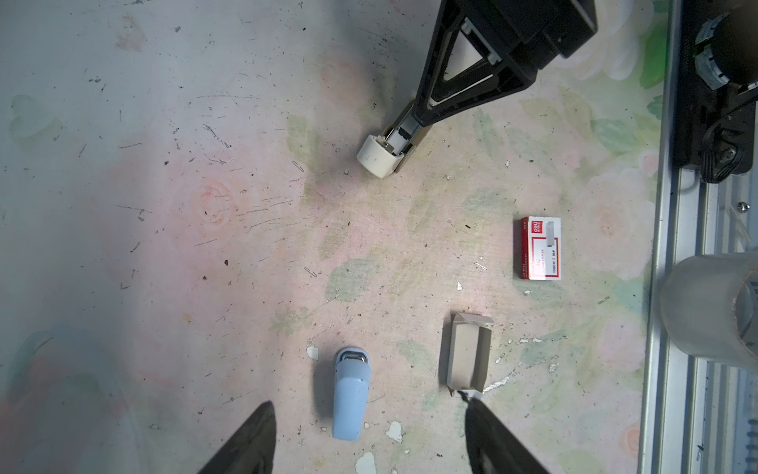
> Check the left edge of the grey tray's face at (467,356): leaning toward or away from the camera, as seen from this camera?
toward
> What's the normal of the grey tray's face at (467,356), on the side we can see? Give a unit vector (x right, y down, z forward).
[0.11, -0.05, -0.99]
